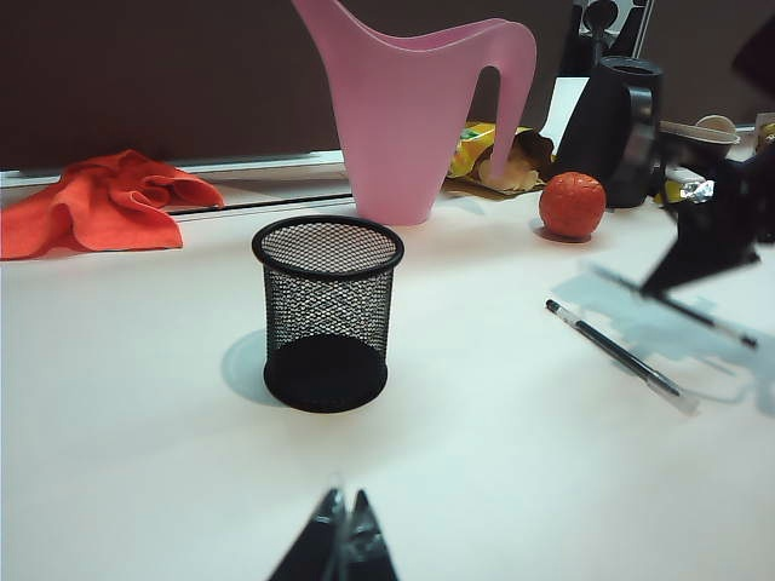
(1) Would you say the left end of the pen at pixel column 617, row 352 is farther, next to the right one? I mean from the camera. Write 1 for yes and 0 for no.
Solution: 1
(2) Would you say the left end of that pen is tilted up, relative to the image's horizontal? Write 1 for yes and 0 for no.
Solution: 1
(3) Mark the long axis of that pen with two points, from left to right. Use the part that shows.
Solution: column 546, row 300 and column 697, row 410
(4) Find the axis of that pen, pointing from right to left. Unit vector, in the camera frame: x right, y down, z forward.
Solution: (-0.43, -0.46, 0.78)
